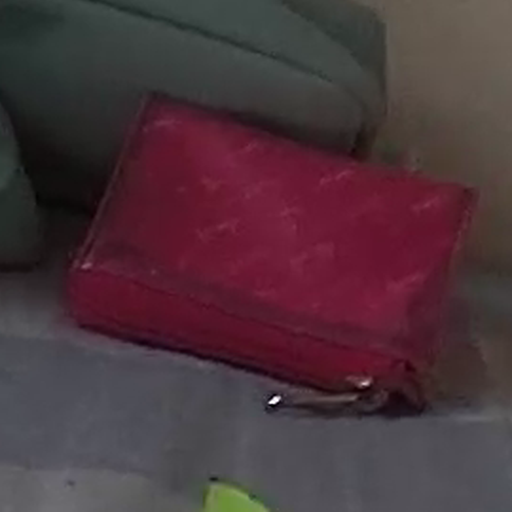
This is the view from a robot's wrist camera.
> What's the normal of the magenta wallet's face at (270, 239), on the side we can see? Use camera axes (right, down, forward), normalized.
(0.15, -0.50, -0.85)
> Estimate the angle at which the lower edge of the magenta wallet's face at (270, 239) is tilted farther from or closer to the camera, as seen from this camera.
closer to the camera by 31 degrees
